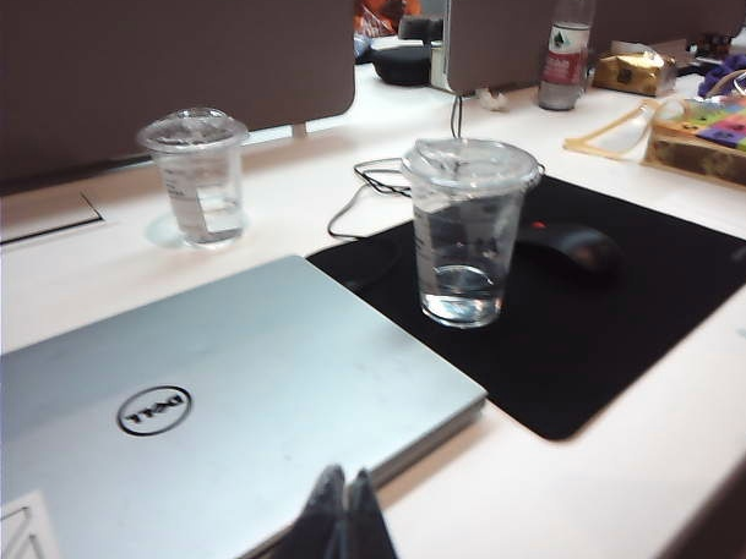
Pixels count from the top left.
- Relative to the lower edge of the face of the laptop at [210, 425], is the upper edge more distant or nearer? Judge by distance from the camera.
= more distant
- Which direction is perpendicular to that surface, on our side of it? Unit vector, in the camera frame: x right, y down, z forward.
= x=-0.01, y=-0.85, z=-0.53
